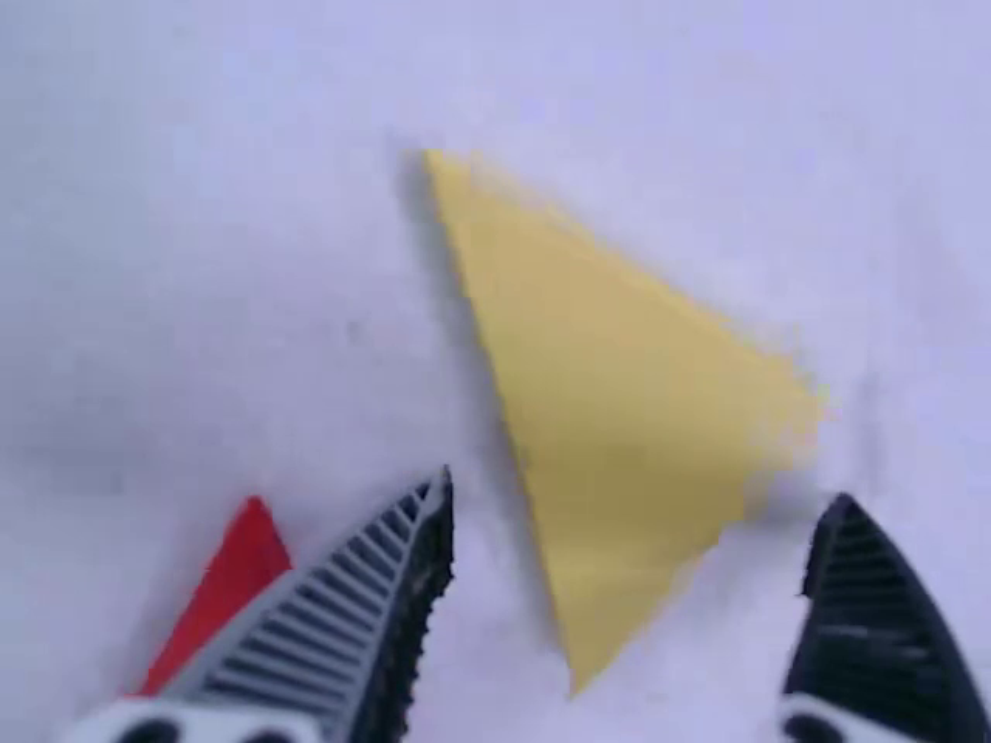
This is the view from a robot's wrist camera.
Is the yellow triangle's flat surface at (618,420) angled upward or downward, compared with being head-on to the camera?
Down.
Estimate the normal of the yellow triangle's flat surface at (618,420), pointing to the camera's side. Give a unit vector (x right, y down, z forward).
x=-0.03, y=0.35, z=-0.93
